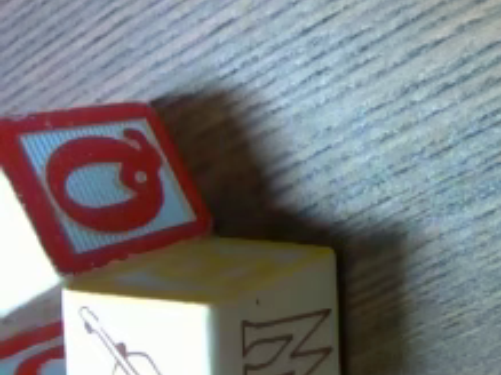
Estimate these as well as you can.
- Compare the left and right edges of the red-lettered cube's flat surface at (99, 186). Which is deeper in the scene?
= right
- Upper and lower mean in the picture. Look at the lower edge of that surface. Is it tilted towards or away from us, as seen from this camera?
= towards
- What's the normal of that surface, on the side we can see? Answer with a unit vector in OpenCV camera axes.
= x=0.61, y=-0.40, z=-0.69
